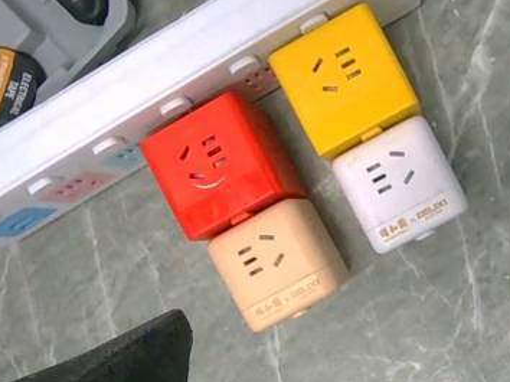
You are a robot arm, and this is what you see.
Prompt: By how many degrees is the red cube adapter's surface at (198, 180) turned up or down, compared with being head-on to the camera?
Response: 4° up

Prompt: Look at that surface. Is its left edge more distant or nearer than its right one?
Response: More distant

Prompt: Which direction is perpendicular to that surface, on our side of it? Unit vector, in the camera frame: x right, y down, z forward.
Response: [-0.29, -0.05, -0.95]

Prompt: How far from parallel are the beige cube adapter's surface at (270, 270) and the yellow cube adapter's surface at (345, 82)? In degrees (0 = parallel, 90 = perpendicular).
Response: 3°

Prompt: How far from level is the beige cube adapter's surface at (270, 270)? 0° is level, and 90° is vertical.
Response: 3°

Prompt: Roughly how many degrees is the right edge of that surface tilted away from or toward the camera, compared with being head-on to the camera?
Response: 13° toward

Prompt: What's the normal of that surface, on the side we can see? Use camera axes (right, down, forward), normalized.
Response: [-0.25, -0.02, -0.97]

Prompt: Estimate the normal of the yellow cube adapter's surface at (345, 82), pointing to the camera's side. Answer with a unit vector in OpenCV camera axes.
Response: [-0.30, -0.03, -0.95]

